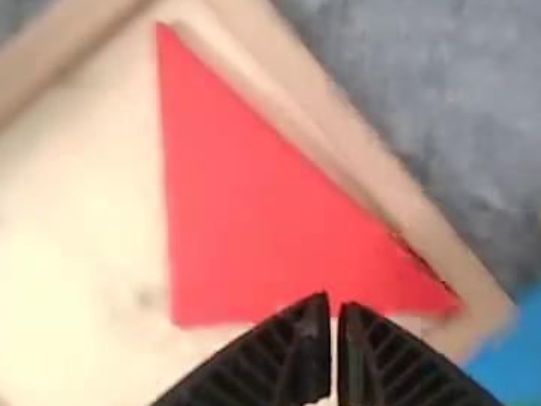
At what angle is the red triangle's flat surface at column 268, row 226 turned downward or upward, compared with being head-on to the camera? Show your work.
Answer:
Normal (right, down, forward): x=-0.06, y=0.23, z=-0.97
Result: 15 deg down.
